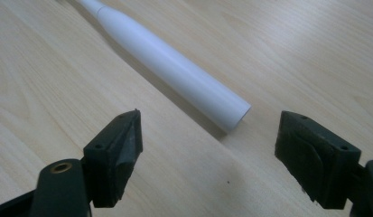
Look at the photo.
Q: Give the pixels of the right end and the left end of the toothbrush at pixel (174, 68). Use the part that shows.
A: (241, 120) and (97, 9)
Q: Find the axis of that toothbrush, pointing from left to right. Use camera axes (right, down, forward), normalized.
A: [0.75, 0.61, -0.26]
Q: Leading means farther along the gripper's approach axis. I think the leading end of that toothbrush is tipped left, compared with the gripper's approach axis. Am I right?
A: yes
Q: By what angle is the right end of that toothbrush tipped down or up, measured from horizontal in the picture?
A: down by 38 deg
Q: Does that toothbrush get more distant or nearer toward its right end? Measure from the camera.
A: nearer
